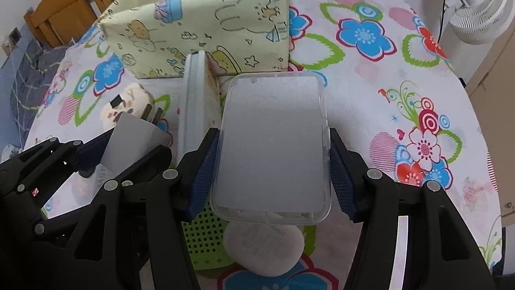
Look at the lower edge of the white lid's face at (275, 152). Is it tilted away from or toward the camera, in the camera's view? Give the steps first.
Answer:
Normal (right, down, forward): [-0.19, -0.30, -0.93]
Result: toward
